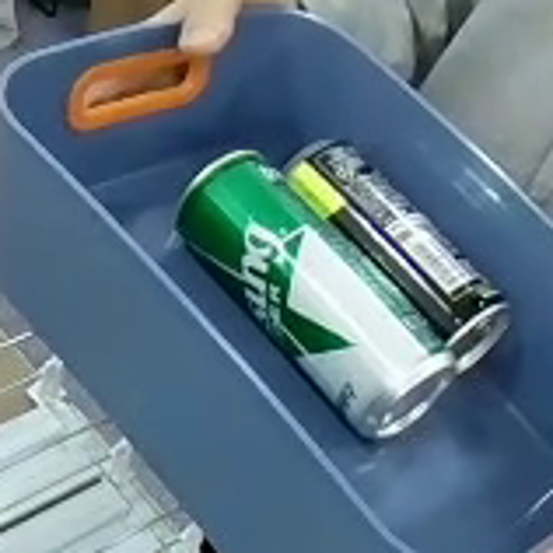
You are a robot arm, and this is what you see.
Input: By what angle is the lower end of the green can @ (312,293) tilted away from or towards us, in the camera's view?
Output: Towards by 18°.
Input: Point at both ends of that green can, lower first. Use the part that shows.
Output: (422,415) and (199,174)
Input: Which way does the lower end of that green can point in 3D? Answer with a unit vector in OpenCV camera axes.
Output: x=0.64, y=0.70, z=-0.32
